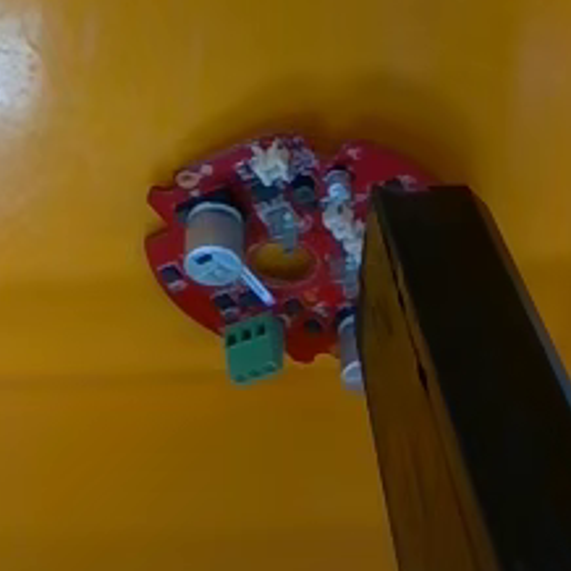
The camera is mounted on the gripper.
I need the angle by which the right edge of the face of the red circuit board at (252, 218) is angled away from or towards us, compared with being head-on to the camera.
Away by 1 degree.

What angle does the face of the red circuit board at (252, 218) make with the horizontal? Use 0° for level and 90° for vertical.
9 degrees.

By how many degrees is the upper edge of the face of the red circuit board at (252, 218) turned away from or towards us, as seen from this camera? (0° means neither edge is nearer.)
Towards by 52 degrees.

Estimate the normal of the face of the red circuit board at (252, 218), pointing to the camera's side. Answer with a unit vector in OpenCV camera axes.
x=0.03, y=0.82, z=-0.58

